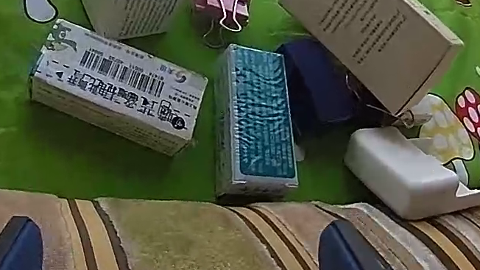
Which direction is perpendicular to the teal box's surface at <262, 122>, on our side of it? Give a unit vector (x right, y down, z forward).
(0.36, -0.37, -0.86)
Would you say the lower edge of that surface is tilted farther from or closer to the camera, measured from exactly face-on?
closer
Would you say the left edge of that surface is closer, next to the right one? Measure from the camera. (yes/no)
yes
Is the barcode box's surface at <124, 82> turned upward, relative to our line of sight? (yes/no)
yes
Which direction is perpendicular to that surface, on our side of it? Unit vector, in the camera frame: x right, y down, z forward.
(0.42, -0.33, -0.84)
